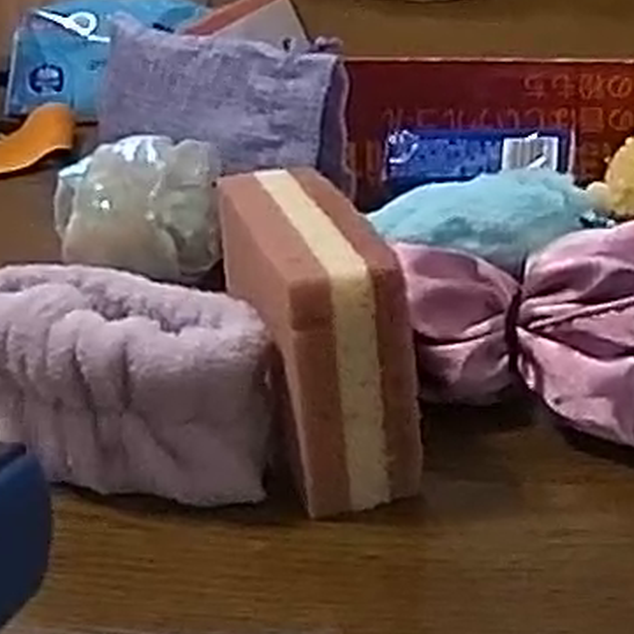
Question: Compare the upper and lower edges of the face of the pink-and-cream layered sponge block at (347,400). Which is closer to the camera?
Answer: Upper.

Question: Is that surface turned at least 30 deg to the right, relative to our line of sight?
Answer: No.

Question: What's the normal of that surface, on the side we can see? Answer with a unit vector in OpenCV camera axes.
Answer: [0.21, 0.35, -0.92]

